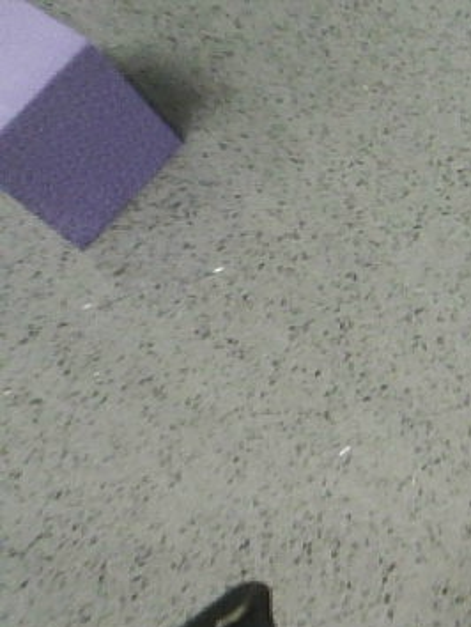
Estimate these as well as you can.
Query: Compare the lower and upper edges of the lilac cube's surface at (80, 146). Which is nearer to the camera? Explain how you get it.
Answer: Normal (right, down, forward): x=0.62, y=0.47, z=-0.63
Result: upper
